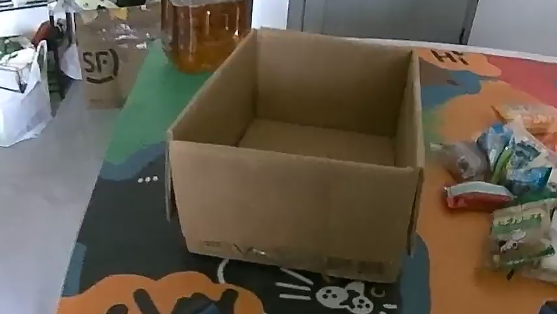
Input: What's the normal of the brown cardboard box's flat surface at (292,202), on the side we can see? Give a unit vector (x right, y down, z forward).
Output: (-0.21, 0.56, -0.80)
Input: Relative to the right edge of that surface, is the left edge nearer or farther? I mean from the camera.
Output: farther
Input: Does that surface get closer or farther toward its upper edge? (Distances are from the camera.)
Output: closer
